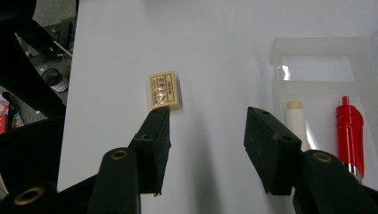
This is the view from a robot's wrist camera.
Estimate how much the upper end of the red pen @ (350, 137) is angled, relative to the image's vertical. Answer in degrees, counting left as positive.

6

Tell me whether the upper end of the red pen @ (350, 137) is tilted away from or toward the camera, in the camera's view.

Away

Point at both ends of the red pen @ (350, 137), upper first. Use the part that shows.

(346, 96) and (354, 181)

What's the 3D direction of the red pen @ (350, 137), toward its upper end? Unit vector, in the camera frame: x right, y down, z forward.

(0.22, -0.90, 0.37)

